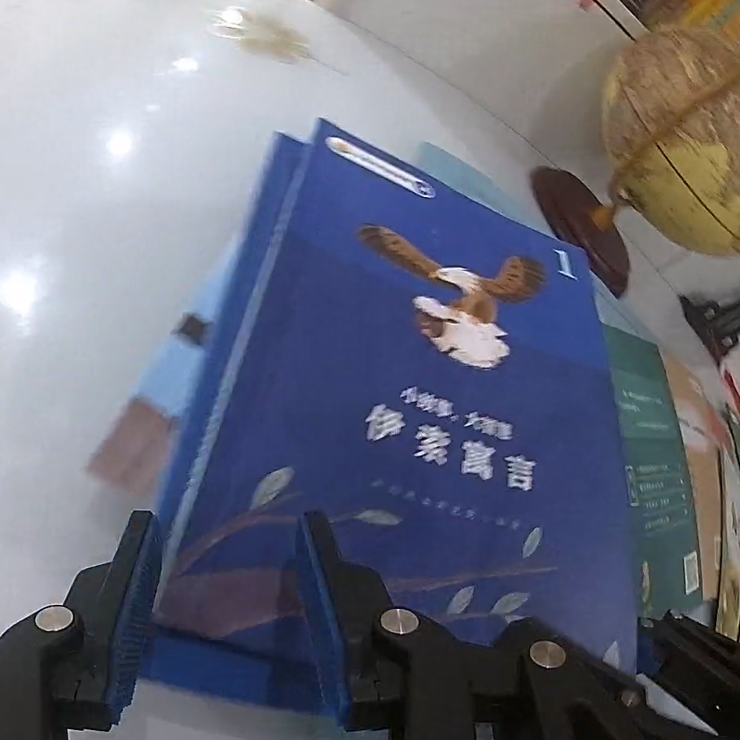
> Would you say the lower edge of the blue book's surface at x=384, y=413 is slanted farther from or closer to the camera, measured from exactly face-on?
Closer.
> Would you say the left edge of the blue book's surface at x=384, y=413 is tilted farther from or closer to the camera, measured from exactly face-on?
Closer.
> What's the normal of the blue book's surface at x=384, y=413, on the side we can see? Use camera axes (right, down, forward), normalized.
(0.46, -0.43, -0.78)
